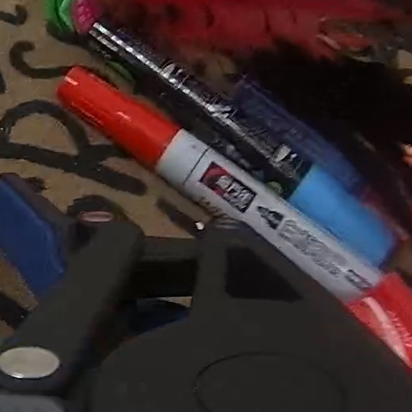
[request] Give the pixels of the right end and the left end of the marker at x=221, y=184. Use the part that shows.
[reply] x=373, y=290 and x=61, y=80
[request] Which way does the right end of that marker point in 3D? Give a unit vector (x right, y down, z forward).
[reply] (0.83, 0.55, -0.02)
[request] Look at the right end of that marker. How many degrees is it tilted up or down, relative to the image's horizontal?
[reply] down by 34 deg
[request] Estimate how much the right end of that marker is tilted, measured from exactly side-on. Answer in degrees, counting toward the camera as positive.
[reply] 1
